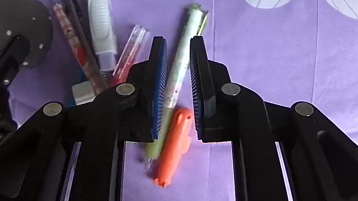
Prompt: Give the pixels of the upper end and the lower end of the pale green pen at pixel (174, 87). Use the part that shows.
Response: (197, 3) and (149, 169)

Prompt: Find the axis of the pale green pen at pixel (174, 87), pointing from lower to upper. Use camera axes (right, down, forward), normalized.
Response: (0.26, -0.96, -0.11)

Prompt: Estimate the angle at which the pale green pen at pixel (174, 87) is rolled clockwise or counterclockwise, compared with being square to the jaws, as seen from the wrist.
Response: 18° CW

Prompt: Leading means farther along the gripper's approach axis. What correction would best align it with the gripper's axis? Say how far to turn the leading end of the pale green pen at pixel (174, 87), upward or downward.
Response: turn it 53° down

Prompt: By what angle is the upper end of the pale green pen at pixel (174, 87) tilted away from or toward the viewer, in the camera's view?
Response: 4° toward

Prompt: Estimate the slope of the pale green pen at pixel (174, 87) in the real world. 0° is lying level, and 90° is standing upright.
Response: 3°

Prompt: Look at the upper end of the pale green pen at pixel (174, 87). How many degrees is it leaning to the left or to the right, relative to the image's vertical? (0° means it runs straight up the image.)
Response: 16° right

